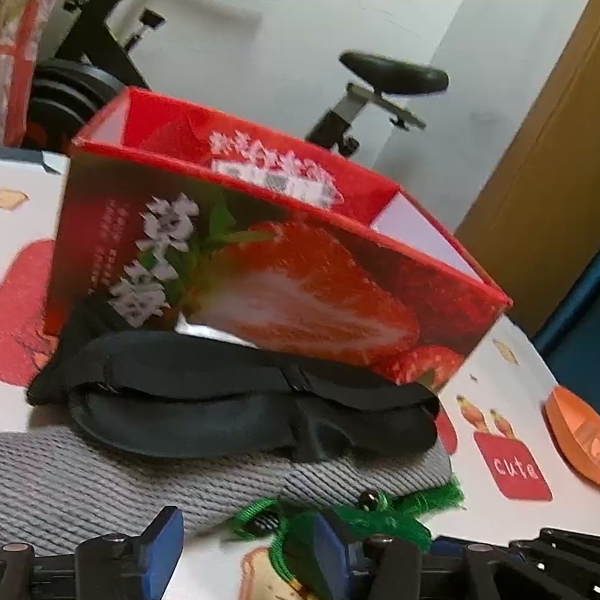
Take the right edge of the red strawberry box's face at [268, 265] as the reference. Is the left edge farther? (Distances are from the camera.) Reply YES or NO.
NO
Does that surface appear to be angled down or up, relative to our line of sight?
Down
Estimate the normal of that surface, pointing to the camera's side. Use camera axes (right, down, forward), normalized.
[0.19, 0.55, -0.82]
